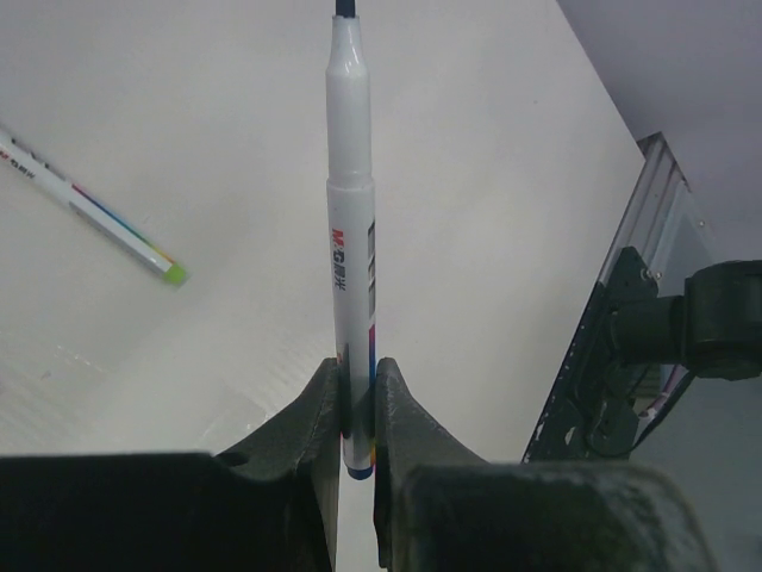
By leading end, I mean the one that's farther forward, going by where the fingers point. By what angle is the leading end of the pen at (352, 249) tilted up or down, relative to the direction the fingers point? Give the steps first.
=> Ends: upper (347, 0); lower (357, 479)
Axis, lower to upper (right, down, forward): x=0.01, y=-0.86, z=-0.51
Fingers: x=0.00, y=-0.73, z=0.68
Result: Up by 74 deg.
